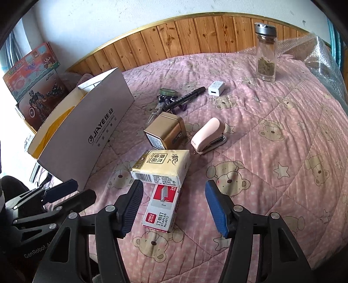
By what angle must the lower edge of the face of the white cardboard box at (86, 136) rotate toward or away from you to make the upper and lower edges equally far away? turn it 2 deg toward me
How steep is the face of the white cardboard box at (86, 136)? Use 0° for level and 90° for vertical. 87 deg
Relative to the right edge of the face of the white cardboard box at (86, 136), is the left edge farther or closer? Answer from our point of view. closer
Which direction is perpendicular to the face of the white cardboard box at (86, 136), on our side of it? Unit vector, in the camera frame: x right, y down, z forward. (0.95, 0.06, -0.30)
